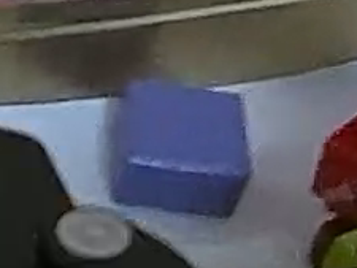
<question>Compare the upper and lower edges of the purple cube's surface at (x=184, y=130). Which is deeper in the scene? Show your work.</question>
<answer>Normal (right, down, forward): [0.26, -0.72, -0.64]
Result: upper</answer>
